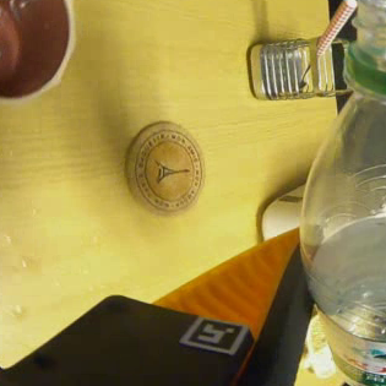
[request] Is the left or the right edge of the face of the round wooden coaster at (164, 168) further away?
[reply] Right.
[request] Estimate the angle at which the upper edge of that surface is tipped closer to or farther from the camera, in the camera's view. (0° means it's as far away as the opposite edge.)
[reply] 2 degrees closer.
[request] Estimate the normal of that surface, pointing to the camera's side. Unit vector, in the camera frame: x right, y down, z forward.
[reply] [0.75, 0.04, -0.66]
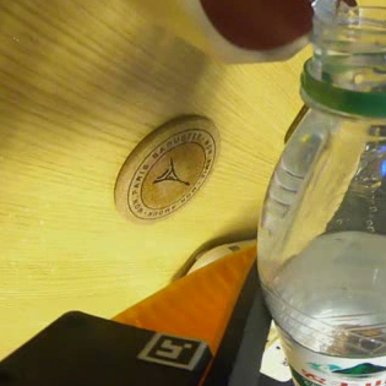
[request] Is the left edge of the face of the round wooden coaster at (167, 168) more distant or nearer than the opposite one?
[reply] Nearer.
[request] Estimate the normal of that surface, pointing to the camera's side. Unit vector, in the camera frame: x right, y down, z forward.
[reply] [0.72, 0.55, -0.42]
